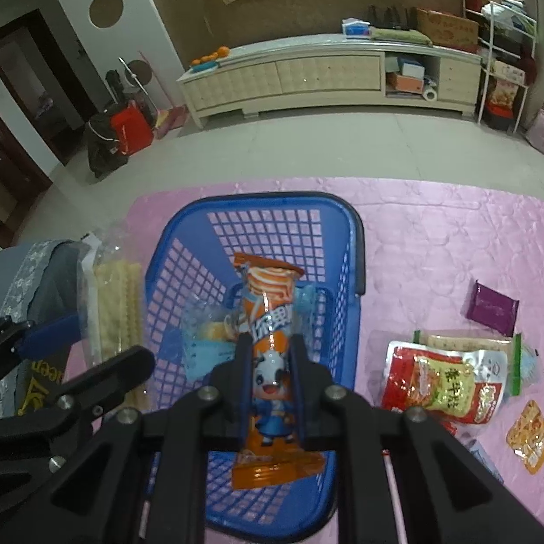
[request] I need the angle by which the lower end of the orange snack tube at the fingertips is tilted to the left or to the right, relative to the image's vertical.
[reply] to the right by 2 degrees
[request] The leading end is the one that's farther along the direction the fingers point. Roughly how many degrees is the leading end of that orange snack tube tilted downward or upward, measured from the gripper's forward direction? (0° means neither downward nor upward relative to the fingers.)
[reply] upward by 45 degrees
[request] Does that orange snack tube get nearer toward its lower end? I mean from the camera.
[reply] yes
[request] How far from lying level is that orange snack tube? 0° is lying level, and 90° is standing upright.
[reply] 1 degree
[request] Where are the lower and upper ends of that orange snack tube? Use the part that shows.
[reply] (275, 489) and (267, 252)
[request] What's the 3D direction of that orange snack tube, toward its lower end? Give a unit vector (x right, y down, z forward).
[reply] (0.04, 0.86, -0.51)
